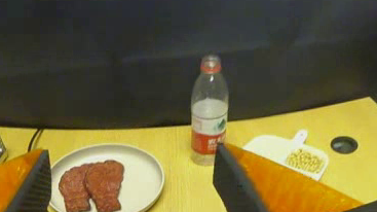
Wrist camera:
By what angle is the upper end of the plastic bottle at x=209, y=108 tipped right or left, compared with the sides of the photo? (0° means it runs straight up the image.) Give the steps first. Ends: upper x=212, y=55; lower x=204, y=162
Result: 4 deg right.
